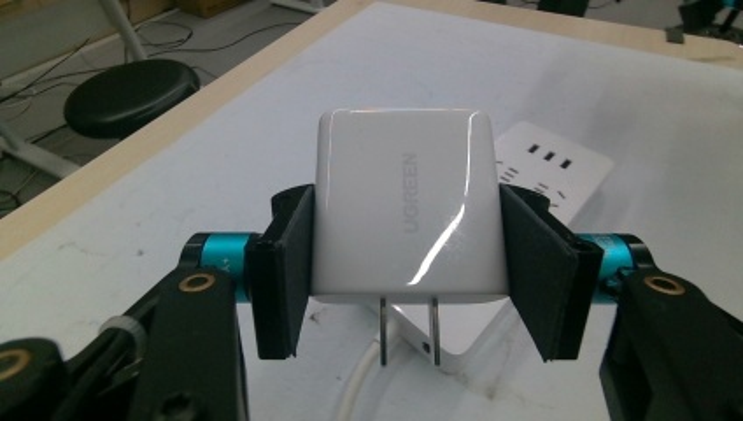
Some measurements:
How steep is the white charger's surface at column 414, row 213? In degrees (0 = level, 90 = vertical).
28°.
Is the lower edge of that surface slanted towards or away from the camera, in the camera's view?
Towards.
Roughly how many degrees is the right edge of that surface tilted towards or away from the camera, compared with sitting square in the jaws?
4° towards.
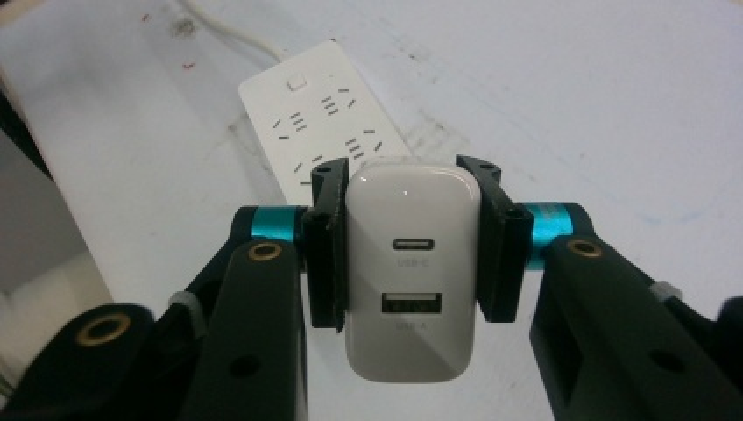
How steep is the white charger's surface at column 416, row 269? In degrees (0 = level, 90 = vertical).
34°.
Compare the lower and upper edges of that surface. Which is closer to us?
Upper.
